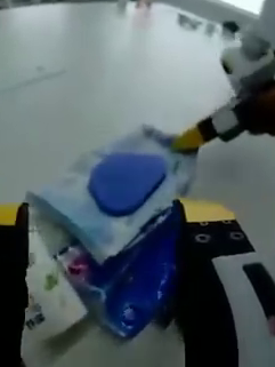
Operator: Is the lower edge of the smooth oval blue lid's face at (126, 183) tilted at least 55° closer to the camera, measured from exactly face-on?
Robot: No
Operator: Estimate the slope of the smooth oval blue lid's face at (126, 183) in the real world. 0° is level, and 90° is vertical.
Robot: 8°
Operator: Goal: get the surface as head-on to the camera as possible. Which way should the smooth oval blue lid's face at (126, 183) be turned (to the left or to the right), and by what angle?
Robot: Turn it left by 10°
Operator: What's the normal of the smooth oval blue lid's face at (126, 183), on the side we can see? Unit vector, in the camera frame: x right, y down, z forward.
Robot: (0.16, -0.69, -0.71)
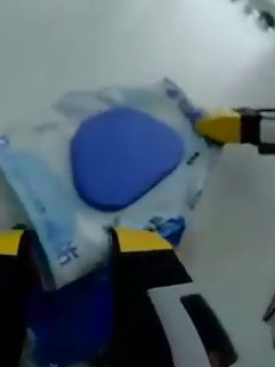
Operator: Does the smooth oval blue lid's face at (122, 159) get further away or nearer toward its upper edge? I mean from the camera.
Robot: Further away
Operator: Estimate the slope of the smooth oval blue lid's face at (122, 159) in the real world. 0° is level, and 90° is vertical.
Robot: 9°
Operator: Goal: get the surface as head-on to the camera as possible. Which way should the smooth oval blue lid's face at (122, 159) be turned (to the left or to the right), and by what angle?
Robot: Turn it left by 28°
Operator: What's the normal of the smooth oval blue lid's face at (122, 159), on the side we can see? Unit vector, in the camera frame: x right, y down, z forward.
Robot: (0.46, -0.40, -0.79)
